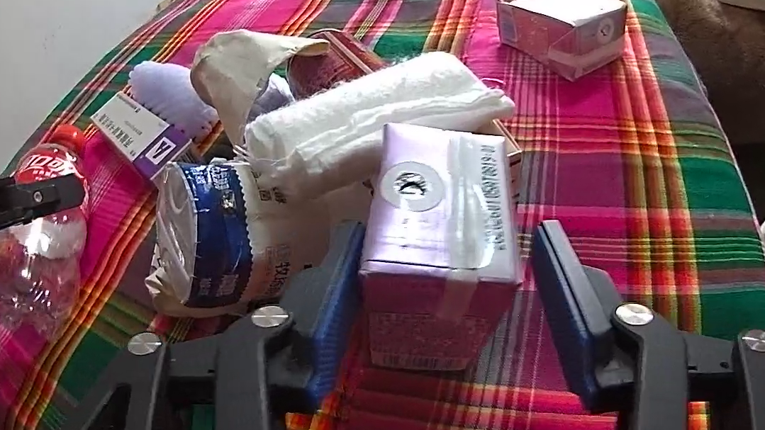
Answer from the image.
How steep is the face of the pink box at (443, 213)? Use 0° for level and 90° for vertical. 12 deg
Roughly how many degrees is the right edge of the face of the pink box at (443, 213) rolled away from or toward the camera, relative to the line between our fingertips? 5 deg away from the camera
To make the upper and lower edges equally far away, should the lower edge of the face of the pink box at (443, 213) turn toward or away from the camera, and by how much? turn it 35 deg away from the camera
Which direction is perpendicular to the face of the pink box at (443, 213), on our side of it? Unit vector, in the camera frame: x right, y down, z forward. (-0.02, -0.57, -0.82)
